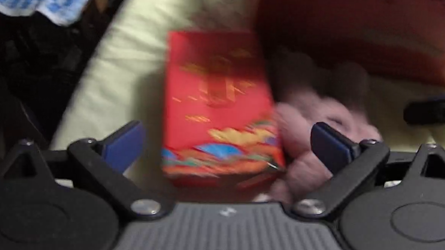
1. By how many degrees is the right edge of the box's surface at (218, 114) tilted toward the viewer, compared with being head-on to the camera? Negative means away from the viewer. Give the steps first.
Normal (right, down, forward): x=0.10, y=-0.41, z=-0.91
Result: -5
